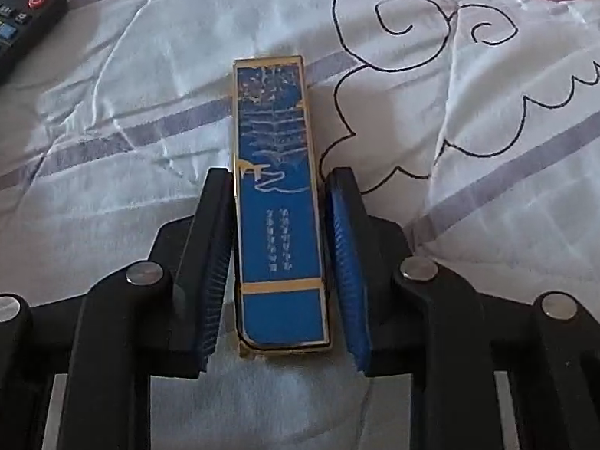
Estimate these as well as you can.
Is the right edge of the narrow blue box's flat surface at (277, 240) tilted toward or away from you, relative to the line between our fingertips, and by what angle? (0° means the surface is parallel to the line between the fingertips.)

1 deg toward

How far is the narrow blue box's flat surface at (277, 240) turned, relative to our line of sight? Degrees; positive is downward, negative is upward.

-20

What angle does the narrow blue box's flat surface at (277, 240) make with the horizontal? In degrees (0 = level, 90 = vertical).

4 deg

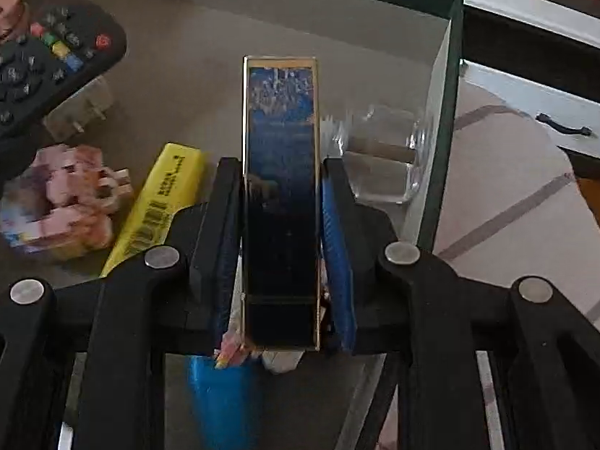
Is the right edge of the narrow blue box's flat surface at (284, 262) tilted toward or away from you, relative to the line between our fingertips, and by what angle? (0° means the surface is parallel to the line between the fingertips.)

2 deg away

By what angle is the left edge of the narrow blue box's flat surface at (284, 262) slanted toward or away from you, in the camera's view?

3 deg toward

